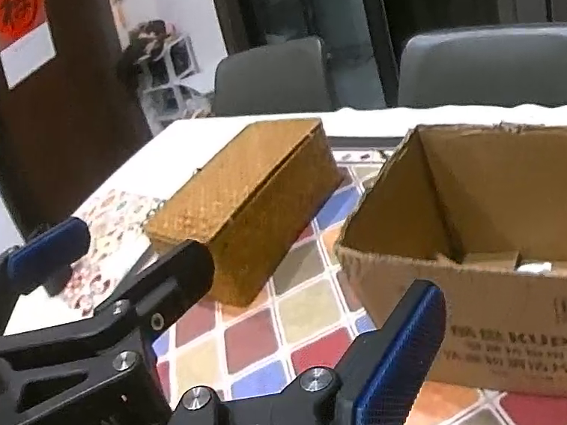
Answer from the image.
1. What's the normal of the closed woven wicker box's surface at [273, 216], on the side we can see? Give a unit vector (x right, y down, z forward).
(0.72, 0.06, -0.69)
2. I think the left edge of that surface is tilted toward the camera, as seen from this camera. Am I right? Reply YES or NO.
YES
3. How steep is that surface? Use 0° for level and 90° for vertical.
90°.
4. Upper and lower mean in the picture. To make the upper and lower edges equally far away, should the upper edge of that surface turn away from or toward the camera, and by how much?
Turn it away from the camera by 5°.
